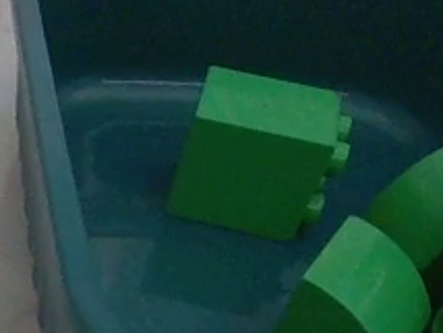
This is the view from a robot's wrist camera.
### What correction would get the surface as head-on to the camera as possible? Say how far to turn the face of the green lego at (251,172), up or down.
turn it 30 degrees up

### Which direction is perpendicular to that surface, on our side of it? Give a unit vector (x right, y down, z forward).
(-0.09, 0.49, -0.86)

